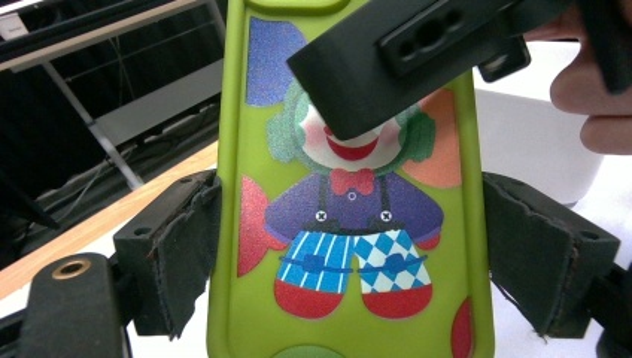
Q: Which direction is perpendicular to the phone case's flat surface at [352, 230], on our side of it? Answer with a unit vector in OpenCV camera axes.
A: [0.00, -0.20, -0.98]
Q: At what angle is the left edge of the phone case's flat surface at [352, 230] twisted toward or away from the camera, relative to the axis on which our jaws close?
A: 0 deg
